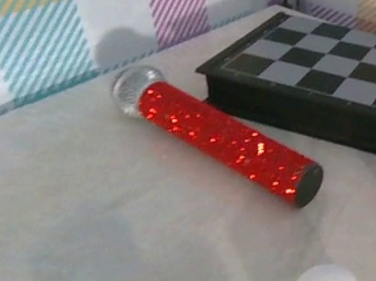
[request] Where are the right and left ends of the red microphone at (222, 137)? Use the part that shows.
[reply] (317, 192) and (116, 76)
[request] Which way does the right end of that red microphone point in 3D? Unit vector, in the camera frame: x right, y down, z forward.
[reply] [0.63, 0.41, -0.66]
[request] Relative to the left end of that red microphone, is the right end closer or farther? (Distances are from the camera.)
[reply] Closer
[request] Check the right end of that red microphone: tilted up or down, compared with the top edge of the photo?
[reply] Down
